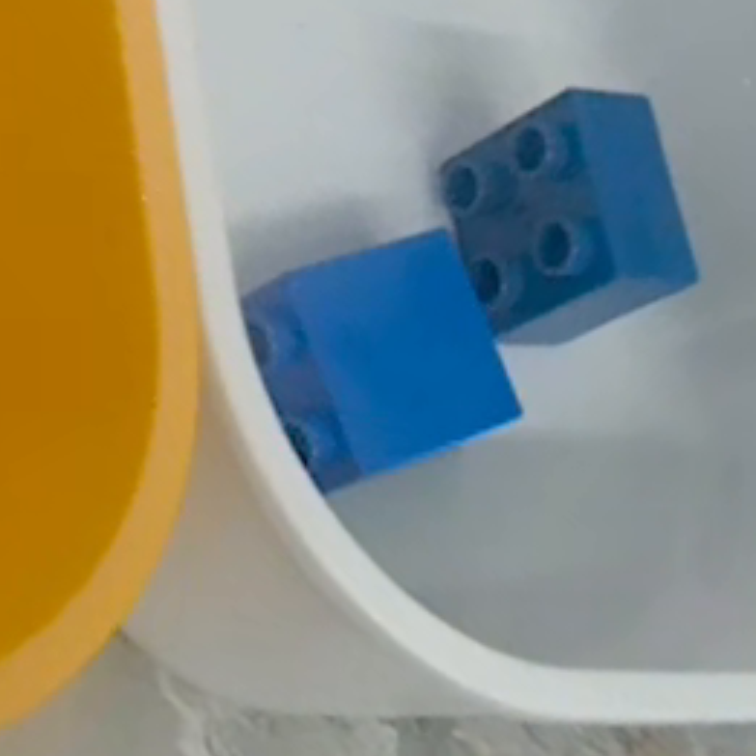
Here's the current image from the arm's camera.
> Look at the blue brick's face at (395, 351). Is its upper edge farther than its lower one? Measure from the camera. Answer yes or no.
Yes.
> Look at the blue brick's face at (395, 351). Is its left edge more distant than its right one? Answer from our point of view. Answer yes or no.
No.
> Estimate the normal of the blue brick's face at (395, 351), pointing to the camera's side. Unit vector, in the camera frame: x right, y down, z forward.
[0.63, -0.29, -0.72]
